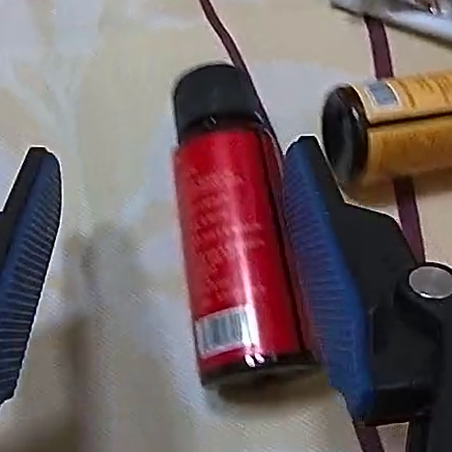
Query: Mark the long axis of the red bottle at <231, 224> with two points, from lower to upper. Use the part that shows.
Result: <244, 382> and <216, 64>
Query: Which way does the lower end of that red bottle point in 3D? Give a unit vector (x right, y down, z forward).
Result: [0.08, 0.91, -0.41]
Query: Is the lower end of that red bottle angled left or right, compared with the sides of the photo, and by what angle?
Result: right by 5°
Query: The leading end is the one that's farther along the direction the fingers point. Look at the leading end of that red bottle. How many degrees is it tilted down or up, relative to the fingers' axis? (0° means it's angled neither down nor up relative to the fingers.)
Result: up by 30°
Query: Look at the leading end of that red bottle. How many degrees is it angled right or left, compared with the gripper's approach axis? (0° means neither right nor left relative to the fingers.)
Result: left by 2°
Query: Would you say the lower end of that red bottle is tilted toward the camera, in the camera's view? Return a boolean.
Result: true
